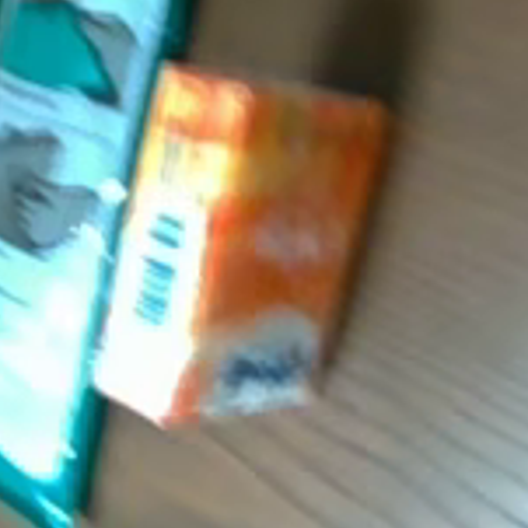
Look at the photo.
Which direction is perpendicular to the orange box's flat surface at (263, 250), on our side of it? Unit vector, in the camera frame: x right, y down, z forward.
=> [0.70, 0.32, -0.64]
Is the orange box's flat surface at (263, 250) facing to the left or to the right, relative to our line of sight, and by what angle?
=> To the right by 47 degrees
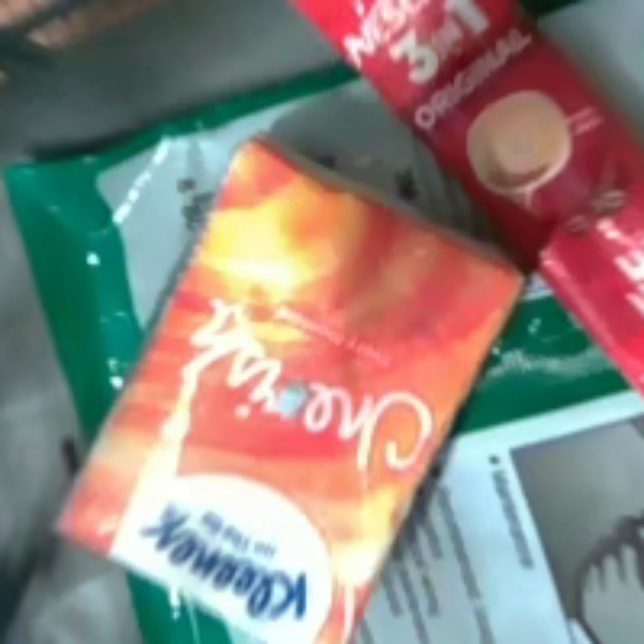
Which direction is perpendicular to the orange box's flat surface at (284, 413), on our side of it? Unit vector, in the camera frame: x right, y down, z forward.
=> [-0.06, 0.12, -0.99]
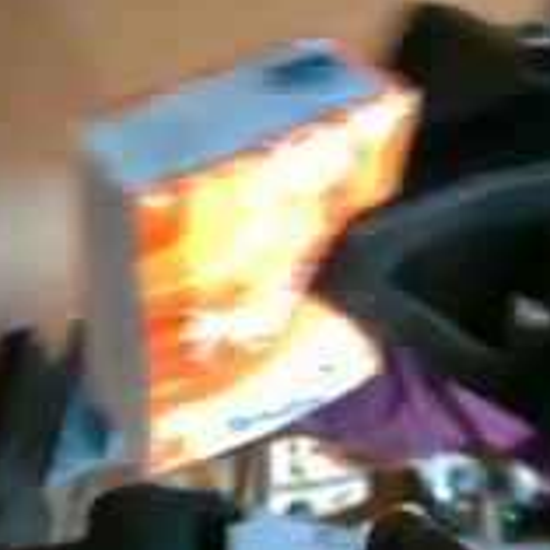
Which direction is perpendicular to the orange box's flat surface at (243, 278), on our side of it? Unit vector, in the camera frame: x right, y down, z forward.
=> [0.57, 0.57, -0.59]
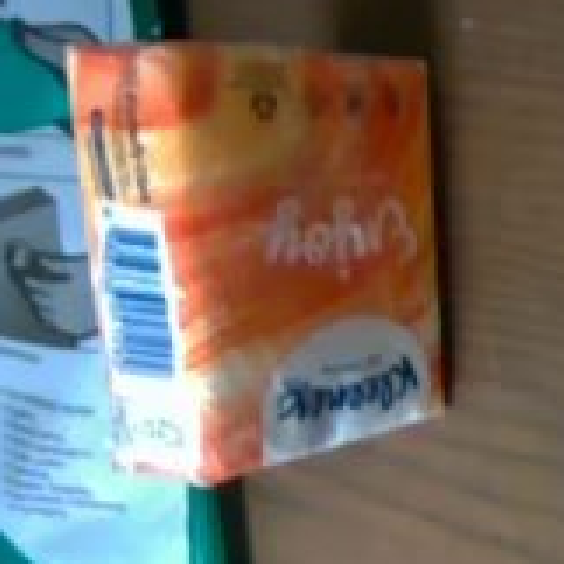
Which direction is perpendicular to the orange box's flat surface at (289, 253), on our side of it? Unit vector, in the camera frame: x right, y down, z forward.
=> [0.56, 0.10, -0.83]
